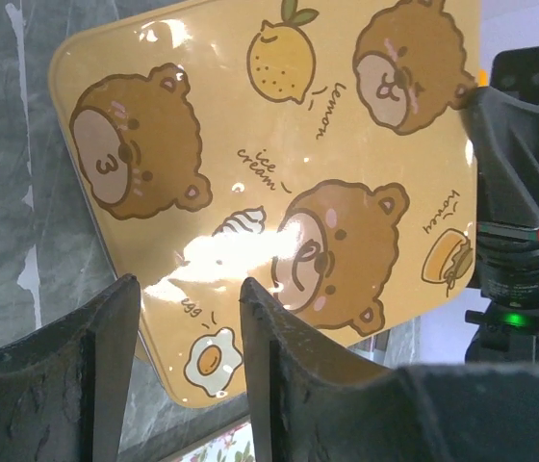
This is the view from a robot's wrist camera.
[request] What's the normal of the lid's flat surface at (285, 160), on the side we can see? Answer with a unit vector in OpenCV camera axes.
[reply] [0.36, 0.32, -0.87]
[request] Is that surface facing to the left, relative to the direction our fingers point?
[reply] No.
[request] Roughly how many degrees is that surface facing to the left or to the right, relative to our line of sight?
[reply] Right by 24°.
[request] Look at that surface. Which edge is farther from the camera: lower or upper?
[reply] Lower.
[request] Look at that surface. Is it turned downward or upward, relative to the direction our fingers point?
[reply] Up.
